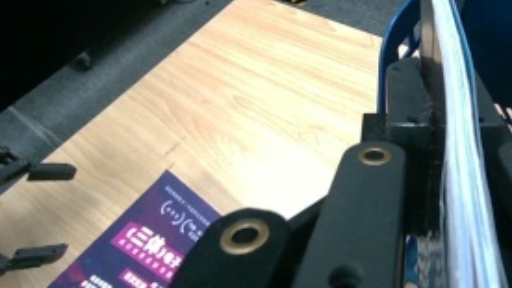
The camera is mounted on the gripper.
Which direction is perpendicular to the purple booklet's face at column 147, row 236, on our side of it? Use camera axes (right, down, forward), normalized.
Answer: (-0.35, -0.47, -0.81)
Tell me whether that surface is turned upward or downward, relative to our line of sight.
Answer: up
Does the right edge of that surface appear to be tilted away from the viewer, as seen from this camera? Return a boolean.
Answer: false
